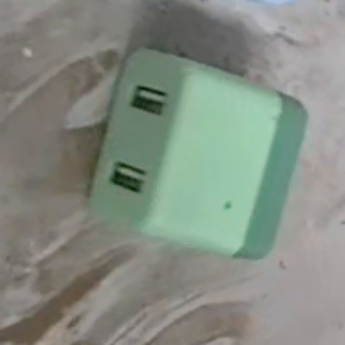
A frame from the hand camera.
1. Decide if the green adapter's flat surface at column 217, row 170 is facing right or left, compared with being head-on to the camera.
Right
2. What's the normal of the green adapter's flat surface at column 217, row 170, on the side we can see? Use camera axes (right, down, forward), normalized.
x=0.60, y=0.22, z=-0.77
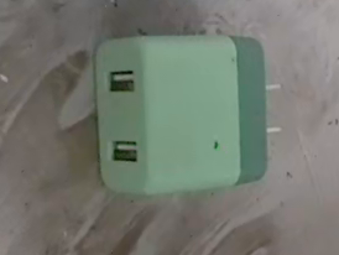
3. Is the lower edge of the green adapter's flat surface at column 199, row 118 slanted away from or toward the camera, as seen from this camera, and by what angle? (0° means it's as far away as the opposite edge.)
1° away from the camera
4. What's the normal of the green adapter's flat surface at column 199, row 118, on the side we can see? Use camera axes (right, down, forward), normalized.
x=0.57, y=0.03, z=-0.82
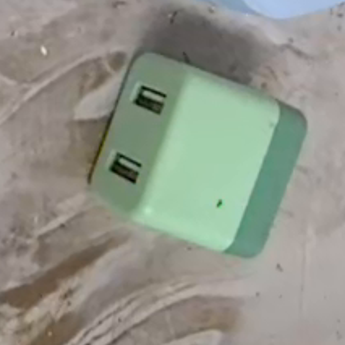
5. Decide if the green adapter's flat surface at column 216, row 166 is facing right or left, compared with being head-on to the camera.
Right
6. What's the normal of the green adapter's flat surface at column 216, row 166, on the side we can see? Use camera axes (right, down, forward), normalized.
x=0.55, y=0.28, z=-0.79
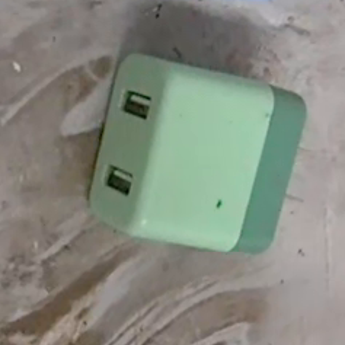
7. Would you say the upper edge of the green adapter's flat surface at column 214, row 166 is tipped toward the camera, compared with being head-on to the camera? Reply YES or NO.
YES
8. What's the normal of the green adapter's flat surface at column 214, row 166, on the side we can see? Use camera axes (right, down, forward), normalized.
x=0.52, y=0.24, z=-0.82
